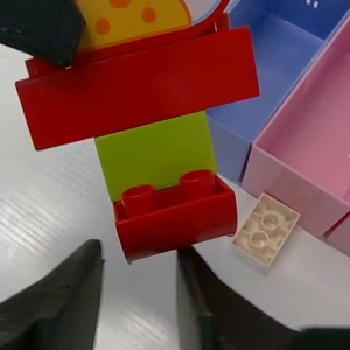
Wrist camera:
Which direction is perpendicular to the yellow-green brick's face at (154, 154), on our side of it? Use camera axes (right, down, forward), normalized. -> [0.16, 0.33, -0.93]
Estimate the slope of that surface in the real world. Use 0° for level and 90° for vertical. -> 44°
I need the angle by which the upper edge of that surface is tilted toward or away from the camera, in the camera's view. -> 17° toward the camera
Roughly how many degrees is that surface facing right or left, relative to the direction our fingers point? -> 8° right
